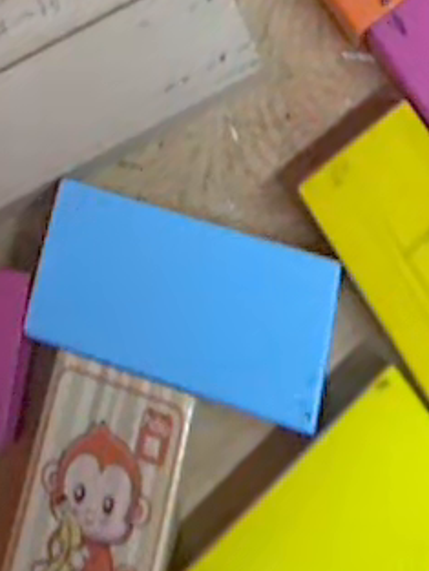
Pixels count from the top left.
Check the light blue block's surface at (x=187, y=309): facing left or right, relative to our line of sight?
Left
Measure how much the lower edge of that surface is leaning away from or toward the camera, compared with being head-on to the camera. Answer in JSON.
{"direction": "toward", "degrees": 3}
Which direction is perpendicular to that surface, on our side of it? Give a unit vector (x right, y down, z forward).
x=-0.12, y=-0.06, z=-0.99
